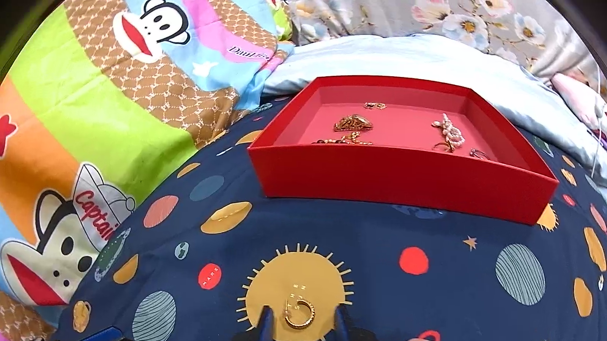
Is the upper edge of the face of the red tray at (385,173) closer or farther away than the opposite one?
closer
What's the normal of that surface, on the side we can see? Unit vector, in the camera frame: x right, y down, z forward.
x=-0.25, y=0.60, z=-0.76
